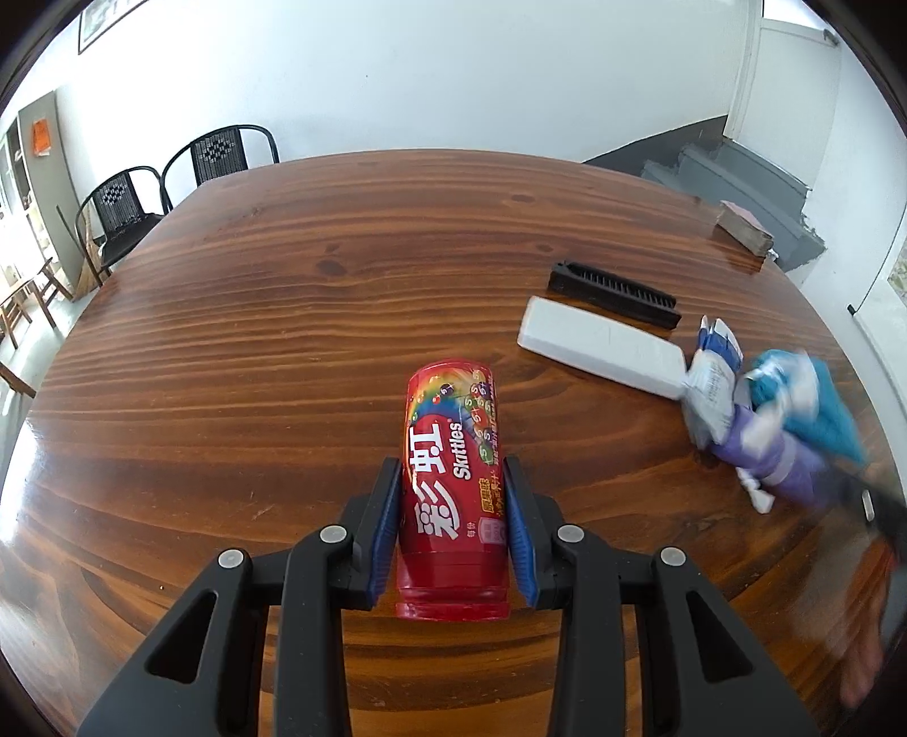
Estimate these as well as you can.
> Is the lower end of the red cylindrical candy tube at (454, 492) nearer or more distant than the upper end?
nearer
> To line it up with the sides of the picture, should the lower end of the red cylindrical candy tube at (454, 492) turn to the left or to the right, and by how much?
turn it 2 degrees left
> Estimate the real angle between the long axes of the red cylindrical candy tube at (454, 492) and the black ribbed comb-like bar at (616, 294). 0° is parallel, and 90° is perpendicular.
68 degrees
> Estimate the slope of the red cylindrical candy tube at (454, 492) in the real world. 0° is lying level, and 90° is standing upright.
4 degrees
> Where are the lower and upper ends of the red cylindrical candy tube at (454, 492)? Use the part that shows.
(458, 622) and (450, 360)
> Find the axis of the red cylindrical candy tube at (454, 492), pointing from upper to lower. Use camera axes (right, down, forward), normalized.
x=0.03, y=0.81, z=-0.59
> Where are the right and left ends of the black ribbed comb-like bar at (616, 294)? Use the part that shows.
(680, 320) and (550, 272)
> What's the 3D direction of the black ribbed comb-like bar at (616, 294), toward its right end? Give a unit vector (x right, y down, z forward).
x=0.94, y=0.30, z=-0.18
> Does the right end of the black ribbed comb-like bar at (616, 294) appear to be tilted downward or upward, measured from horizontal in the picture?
down
